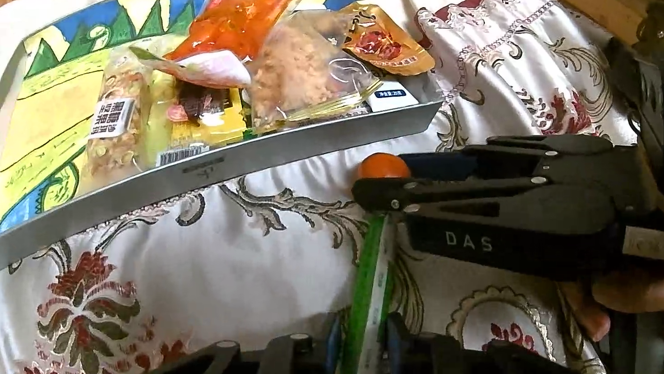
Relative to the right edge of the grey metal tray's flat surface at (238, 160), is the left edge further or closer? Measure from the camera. Closer
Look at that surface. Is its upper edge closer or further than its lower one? Closer
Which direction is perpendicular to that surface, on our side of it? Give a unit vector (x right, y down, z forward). x=0.40, y=0.78, z=-0.48
